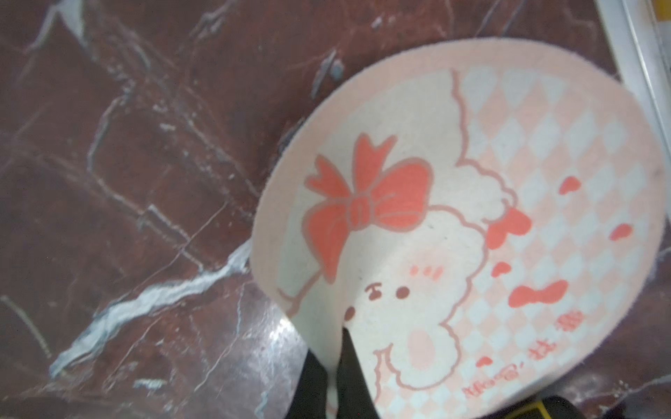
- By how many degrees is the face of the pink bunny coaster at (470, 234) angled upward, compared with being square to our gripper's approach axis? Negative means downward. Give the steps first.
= Normal (right, down, forward): x=0.07, y=0.37, z=-0.93
Fingers: x=-0.02, y=-0.46, z=0.89
Result: 5
